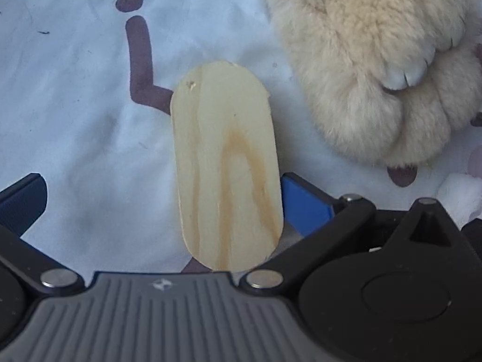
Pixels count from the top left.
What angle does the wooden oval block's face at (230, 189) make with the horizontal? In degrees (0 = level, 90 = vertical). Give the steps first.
Normal (right, down, forward): (0.03, 0.03, -1.00)
Up: (0.11, -0.02, -0.99)
Result: 5 degrees
